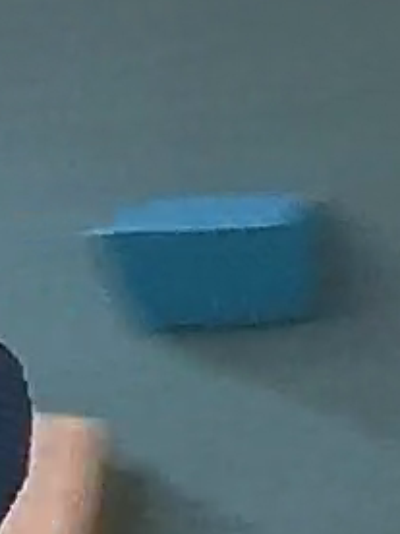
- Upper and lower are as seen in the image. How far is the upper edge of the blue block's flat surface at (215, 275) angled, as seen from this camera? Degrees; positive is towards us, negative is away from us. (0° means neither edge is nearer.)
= 51
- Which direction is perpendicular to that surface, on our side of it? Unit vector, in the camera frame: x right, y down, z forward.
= (-0.09, 0.77, -0.63)
